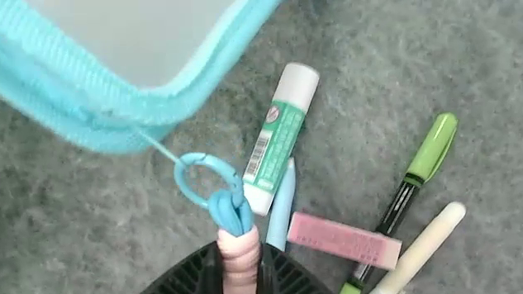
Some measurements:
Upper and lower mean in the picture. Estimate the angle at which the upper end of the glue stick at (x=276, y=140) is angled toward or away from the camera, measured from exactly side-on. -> 14 degrees away
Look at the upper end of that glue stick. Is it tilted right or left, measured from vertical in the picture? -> right
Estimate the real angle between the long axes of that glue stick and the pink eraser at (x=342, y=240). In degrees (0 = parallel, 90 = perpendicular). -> 87 degrees
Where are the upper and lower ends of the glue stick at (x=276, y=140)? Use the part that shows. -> (x=305, y=65) and (x=249, y=210)
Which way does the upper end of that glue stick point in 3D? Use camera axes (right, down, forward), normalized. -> x=0.35, y=-0.91, z=0.21
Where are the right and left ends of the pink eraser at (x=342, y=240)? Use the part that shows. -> (x=398, y=258) and (x=289, y=224)
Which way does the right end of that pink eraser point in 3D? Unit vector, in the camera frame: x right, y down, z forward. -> x=0.95, y=0.28, z=-0.11
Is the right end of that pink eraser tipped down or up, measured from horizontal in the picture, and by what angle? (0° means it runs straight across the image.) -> 17 degrees down
